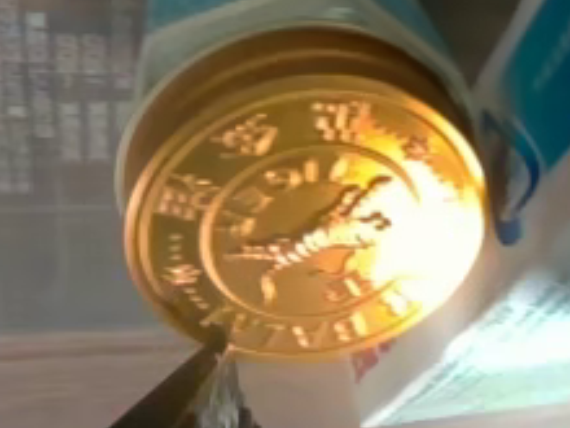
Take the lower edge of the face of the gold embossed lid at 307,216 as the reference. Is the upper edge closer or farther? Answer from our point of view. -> Closer.
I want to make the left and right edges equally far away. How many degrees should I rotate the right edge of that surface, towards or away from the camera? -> Turn it 5° towards the camera.
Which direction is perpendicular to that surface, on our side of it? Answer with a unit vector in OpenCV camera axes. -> x=0.04, y=0.56, z=-0.83
